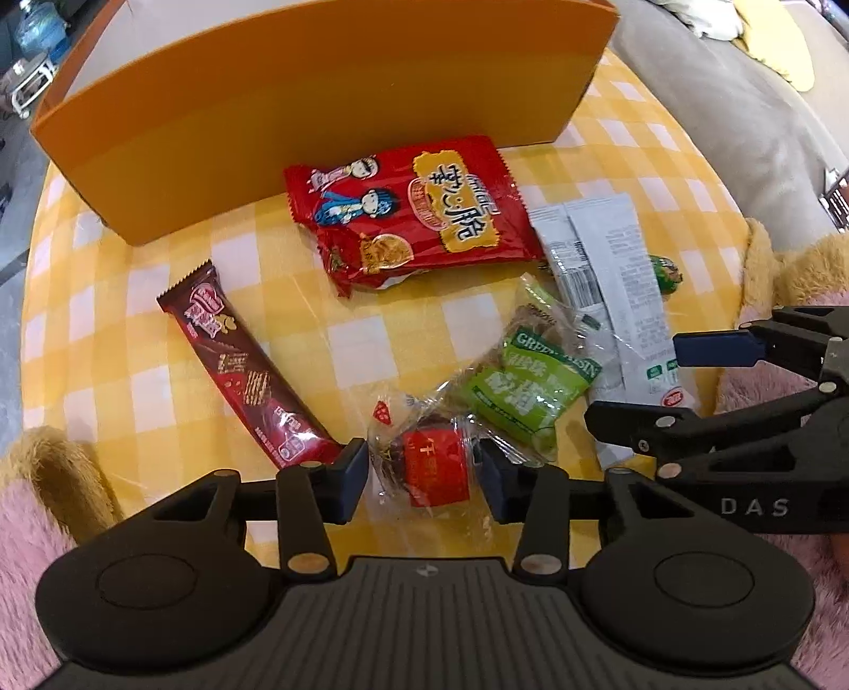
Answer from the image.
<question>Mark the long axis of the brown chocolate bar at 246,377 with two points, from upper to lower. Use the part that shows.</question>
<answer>184,276 and 316,473</answer>
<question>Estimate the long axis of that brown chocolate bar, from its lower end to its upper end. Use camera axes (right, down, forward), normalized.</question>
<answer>(-0.65, -0.73, 0.18)</answer>
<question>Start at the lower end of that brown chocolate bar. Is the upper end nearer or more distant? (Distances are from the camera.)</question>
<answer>More distant.</answer>
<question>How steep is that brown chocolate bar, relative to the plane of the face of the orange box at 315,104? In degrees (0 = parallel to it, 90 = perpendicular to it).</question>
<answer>68°.</answer>
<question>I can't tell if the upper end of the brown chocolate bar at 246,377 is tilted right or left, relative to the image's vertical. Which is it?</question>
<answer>Left.</answer>
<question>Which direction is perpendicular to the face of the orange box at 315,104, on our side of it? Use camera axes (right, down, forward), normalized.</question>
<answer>(0.33, 0.91, -0.25)</answer>
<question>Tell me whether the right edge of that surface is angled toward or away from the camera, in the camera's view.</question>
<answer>Away.</answer>
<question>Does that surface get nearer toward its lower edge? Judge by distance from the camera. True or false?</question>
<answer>False.</answer>
